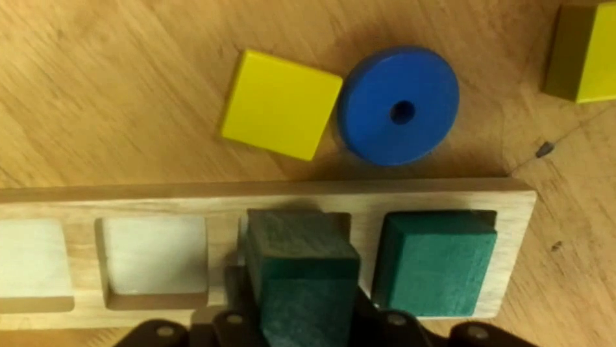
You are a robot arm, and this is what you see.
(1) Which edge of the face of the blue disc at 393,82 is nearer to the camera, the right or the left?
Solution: The left edge
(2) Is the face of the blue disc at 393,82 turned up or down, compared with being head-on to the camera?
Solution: Down
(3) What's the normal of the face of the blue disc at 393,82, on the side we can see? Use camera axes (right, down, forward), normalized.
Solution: [0.19, 0.34, -0.92]
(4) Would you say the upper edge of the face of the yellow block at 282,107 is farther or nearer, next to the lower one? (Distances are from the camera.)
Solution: Nearer
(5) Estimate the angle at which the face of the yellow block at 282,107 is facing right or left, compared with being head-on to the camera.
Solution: 8 degrees right
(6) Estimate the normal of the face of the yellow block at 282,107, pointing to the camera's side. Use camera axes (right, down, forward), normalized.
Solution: [0.19, 0.33, -0.93]
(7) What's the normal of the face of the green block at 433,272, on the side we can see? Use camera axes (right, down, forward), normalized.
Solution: [0.20, 0.31, -0.93]
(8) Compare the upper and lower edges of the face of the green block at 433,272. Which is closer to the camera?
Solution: The upper edge
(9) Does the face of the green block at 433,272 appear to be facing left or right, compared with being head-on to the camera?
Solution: Right
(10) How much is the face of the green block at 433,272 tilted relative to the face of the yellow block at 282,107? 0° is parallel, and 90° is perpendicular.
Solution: 1 degree
